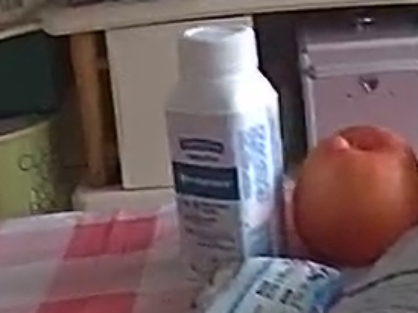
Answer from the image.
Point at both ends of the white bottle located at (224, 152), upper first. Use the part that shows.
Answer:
(212, 25) and (236, 281)
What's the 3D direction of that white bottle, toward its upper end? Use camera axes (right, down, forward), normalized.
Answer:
(-0.10, -0.97, -0.24)
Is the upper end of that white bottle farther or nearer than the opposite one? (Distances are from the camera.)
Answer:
Nearer.
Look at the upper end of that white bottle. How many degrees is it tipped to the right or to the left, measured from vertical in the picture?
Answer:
Left by 5 degrees.
